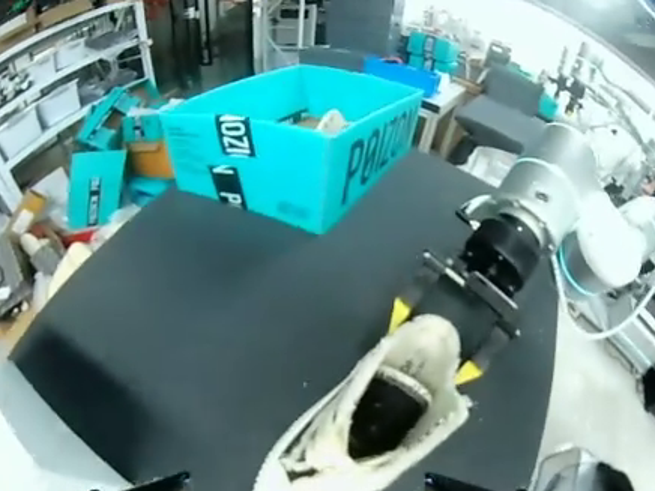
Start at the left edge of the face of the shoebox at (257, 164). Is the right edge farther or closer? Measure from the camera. Closer.
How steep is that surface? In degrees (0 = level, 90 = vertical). 90 degrees.
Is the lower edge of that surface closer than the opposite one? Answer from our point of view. No.
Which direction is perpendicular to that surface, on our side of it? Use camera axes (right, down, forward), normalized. (-0.46, 0.58, -0.67)
